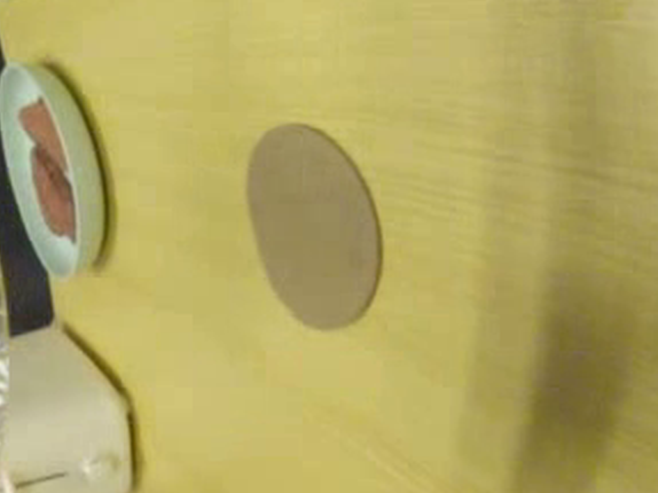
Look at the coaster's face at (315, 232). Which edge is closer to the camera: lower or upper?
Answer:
Upper
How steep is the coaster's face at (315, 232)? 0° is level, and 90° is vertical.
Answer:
1 deg
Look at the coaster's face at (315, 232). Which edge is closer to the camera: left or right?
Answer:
Right
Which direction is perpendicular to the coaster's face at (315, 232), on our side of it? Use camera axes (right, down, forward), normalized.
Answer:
x=-0.82, y=0.18, z=-0.55
